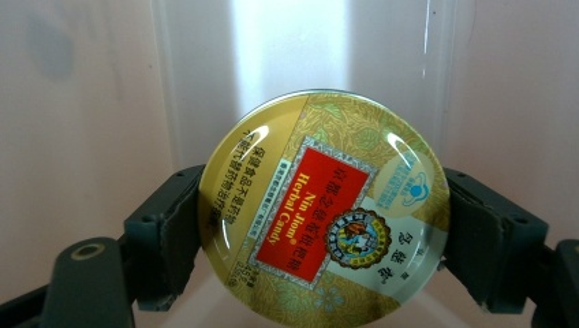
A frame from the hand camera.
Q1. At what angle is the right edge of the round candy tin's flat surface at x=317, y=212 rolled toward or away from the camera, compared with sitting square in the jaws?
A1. 4° toward

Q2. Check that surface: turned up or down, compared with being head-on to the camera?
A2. down

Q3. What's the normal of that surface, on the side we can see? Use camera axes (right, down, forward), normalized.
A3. x=-0.06, y=0.20, z=-0.98

